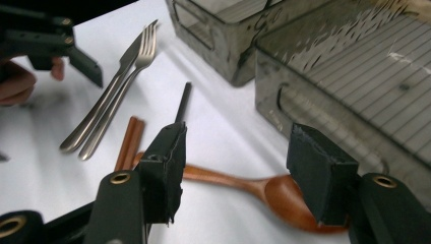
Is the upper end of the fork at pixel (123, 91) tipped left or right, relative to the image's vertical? right
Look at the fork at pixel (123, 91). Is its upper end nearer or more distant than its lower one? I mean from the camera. more distant
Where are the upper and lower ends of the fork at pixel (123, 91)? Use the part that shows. (161, 27) and (82, 159)
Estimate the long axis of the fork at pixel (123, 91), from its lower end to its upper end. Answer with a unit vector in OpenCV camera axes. (0.23, -0.82, 0.53)
